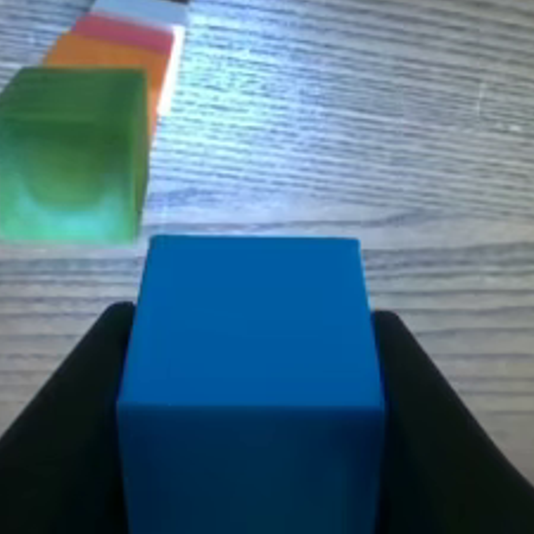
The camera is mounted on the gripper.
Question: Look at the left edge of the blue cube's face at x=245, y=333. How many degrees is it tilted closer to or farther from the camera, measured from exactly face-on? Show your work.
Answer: Normal (right, down, forward): x=0.03, y=-0.72, z=-0.69
Result: 1 degree closer

